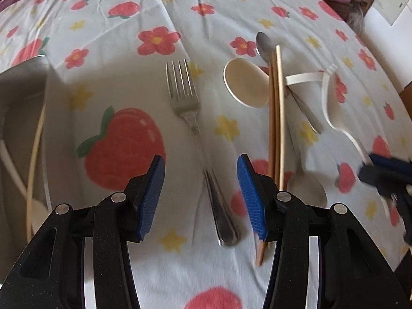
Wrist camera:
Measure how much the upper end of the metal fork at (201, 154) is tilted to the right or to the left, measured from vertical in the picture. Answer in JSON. {"direction": "left", "degrees": 18}
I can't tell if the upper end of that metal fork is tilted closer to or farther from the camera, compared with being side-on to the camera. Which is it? Farther
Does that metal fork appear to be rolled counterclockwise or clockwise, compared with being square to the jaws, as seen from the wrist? CCW
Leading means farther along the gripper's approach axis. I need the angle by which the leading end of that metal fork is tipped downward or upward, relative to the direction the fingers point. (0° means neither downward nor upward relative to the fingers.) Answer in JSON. {"direction": "up", "degrees": 48}
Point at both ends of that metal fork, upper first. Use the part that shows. (172, 61) and (233, 245)
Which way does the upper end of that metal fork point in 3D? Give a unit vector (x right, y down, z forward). x=-0.31, y=-0.92, z=0.22
